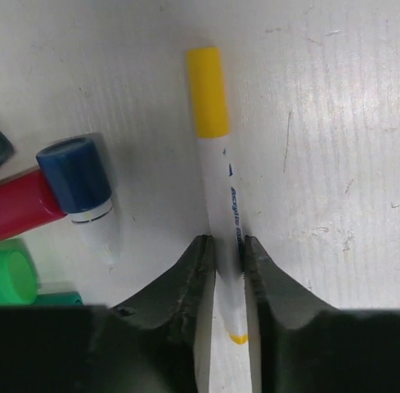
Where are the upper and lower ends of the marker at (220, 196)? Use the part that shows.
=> (202, 47) and (238, 344)
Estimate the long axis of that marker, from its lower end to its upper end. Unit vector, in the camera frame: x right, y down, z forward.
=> x=-0.13, y=-0.95, z=-0.30
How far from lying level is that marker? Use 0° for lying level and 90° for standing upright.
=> 0 deg
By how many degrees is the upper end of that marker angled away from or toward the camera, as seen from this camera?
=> 21 deg toward
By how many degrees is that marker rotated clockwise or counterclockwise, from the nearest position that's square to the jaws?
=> 7 deg counterclockwise
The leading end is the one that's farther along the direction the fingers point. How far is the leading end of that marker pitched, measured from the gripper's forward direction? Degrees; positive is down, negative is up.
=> -59
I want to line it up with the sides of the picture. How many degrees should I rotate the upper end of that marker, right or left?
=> Turn it 7 deg right
